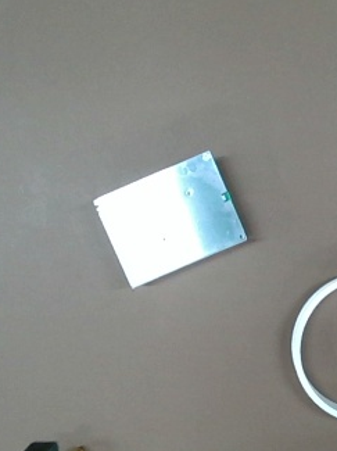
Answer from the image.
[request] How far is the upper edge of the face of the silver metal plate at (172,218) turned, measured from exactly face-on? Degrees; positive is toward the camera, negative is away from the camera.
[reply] 0
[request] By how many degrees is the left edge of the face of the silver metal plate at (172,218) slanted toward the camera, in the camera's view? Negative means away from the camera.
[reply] -8
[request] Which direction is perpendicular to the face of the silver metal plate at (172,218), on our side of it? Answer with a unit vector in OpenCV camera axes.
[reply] (-0.14, 0.01, -0.99)
